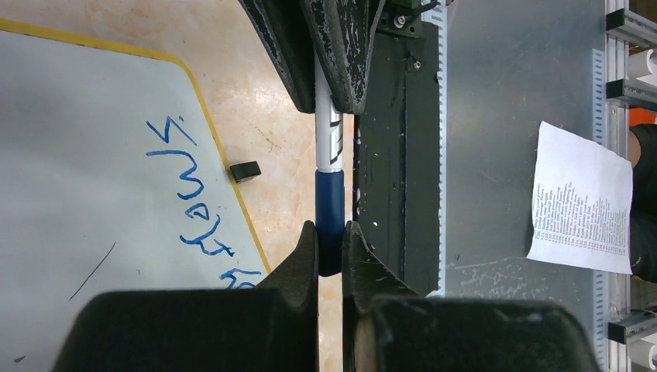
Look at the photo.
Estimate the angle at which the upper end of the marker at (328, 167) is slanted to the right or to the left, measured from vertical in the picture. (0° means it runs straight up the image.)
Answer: left by 2 degrees
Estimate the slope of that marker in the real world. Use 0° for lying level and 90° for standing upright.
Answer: 16 degrees
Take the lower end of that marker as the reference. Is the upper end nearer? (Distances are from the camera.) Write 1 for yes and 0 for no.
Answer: 1
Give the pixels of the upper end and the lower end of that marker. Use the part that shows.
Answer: (323, 55) and (332, 276)
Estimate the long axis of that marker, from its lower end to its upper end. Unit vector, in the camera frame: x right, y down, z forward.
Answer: [-0.04, -0.95, -0.30]
